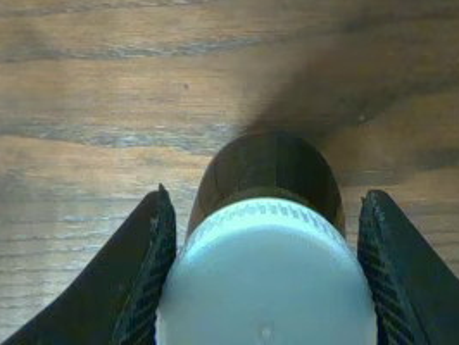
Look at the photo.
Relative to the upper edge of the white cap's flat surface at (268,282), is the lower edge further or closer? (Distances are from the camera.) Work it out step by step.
Normal (right, down, forward): (0.00, 0.19, -0.98)
Result: Further
